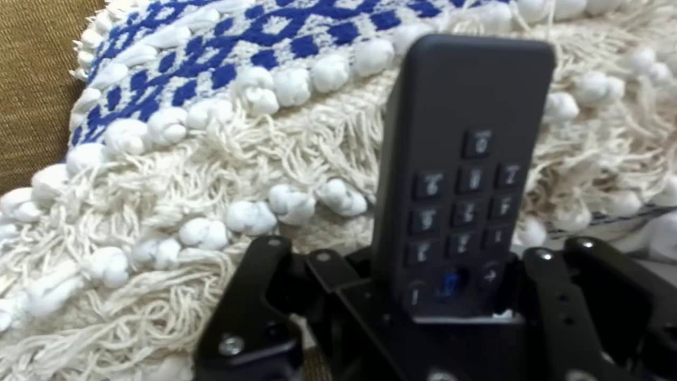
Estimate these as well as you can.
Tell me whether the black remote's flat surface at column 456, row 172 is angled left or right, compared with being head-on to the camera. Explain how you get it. Normal (right, down, forward): [0.22, 0.37, -0.90]
Result: Right.
